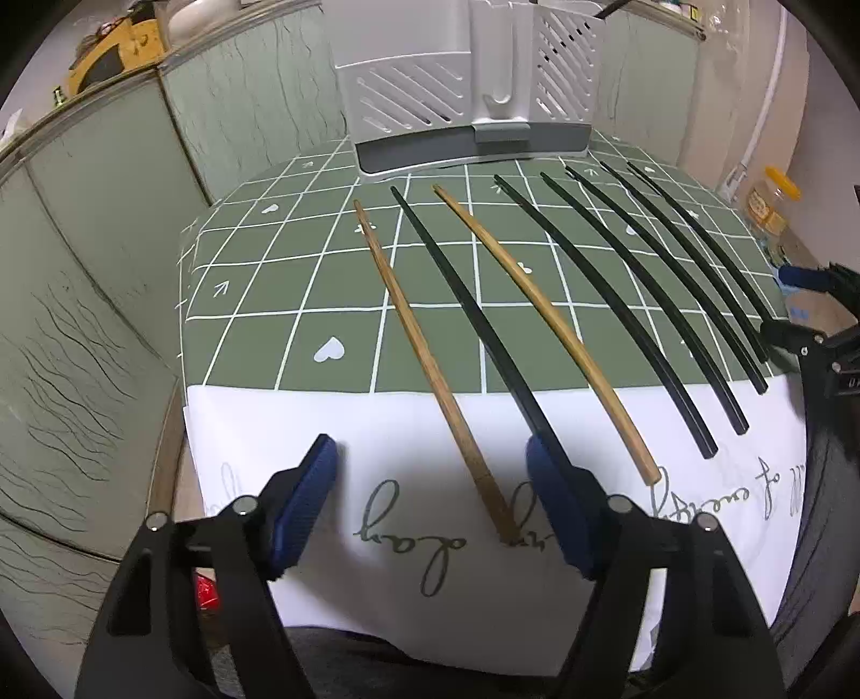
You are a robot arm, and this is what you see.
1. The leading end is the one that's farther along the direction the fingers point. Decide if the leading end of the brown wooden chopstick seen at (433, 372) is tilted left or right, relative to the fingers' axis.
Left.
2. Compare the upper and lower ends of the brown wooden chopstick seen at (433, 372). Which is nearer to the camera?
Lower.
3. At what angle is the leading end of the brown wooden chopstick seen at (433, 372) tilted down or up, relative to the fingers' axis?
Up by 40°.
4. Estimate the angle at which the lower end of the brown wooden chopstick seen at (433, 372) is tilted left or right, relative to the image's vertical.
Right by 25°.
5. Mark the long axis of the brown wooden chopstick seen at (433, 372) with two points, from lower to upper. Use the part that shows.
(514, 543) and (353, 200)
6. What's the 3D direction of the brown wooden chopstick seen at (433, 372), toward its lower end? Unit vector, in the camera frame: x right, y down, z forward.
x=0.37, y=0.75, z=-0.55
